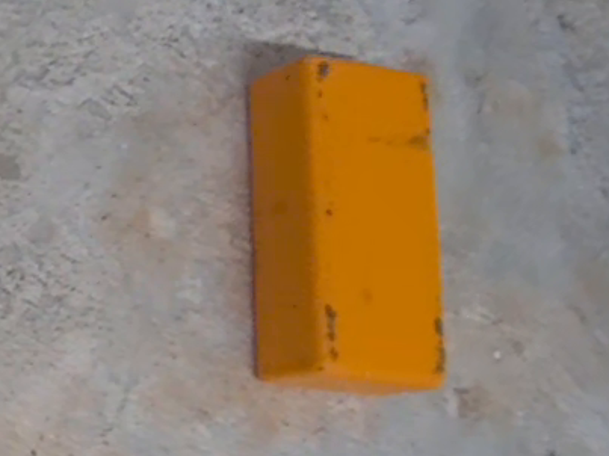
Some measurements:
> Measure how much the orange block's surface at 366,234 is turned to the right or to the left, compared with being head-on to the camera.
To the right by 50°
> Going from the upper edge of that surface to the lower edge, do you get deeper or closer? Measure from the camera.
Closer
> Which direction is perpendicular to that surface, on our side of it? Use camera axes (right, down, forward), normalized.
(0.72, -0.23, -0.65)
